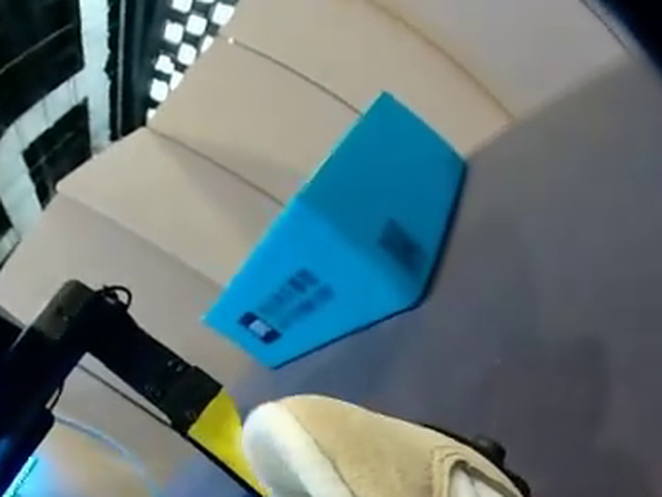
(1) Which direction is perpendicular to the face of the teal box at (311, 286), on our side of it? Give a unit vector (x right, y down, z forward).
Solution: (-0.41, 0.62, -0.66)
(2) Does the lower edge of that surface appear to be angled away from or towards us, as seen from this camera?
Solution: away from us
